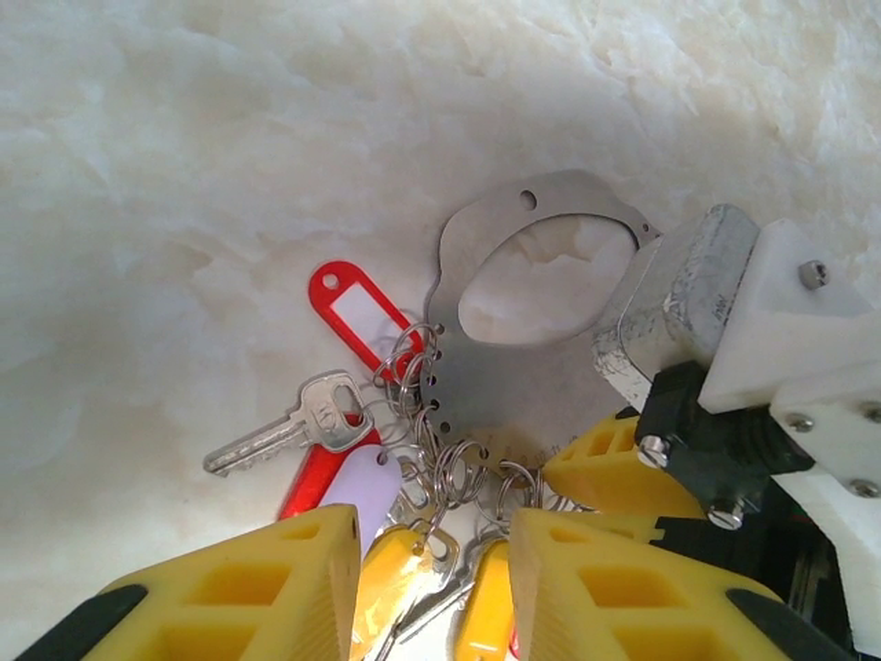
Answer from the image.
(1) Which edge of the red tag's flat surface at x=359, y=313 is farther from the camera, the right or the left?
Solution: right
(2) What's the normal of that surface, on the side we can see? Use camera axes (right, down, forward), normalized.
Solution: x=0.49, y=-0.15, z=-0.86
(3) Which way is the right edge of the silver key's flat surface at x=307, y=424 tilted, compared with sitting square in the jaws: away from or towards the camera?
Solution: away
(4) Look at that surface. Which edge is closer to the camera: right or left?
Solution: left
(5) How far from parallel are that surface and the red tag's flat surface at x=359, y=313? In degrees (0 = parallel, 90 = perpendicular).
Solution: 1°
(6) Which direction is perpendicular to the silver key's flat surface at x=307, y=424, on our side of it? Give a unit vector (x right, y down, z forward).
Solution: x=0.48, y=-0.17, z=-0.86
